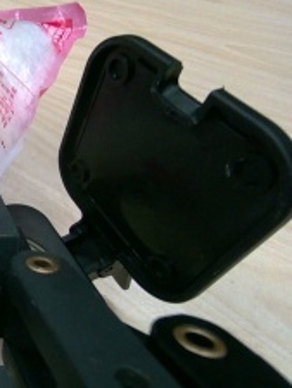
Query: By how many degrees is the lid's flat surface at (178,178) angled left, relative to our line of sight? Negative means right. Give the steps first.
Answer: Normal (right, down, forward): (-0.74, 0.27, -0.61)
Result: 46
